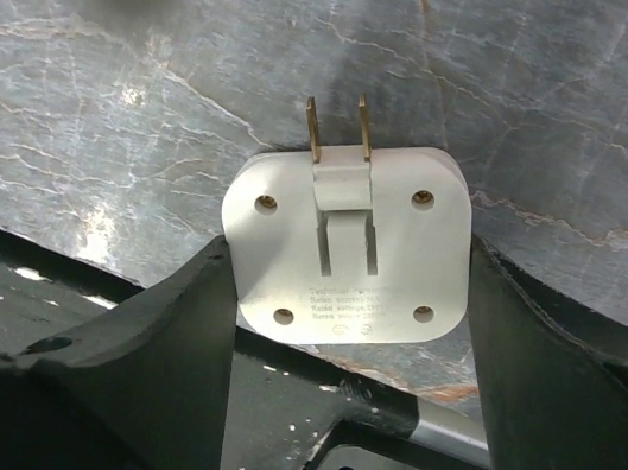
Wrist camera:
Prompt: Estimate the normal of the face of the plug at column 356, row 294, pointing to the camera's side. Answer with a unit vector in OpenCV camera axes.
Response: [-0.12, 0.50, -0.86]

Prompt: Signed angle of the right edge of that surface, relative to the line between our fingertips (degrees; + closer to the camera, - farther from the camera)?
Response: 2

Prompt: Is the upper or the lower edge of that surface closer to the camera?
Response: Upper

